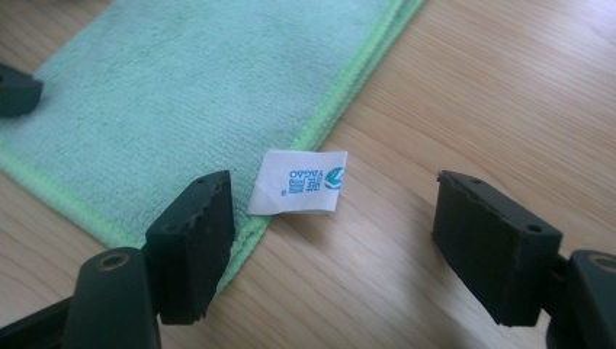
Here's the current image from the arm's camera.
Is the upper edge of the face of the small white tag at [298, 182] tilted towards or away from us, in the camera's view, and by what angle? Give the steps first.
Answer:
Normal (right, down, forward): [-0.23, -0.33, -0.92]
Result: Away from us by 18°
